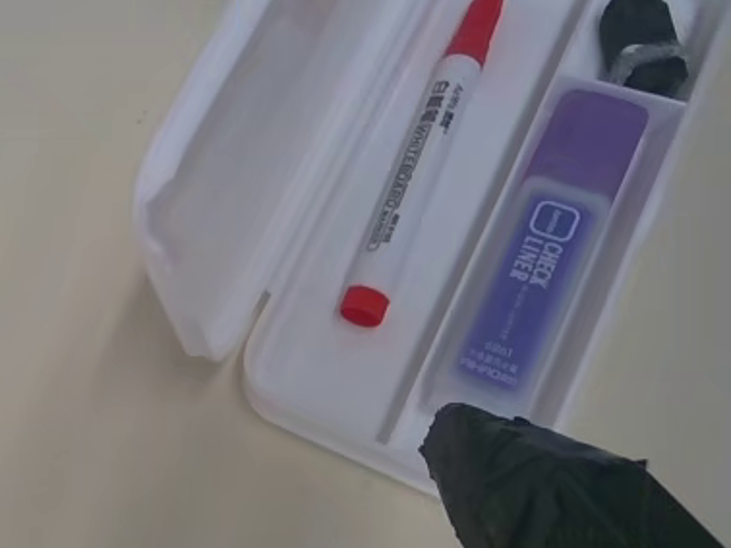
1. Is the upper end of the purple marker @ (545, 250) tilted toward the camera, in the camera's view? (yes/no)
no
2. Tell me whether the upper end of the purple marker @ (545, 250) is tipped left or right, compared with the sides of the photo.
right
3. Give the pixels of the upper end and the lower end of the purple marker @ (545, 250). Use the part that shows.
(608, 94) and (488, 389)
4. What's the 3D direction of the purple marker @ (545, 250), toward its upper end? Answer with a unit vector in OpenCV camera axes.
[0.36, -0.84, 0.41]
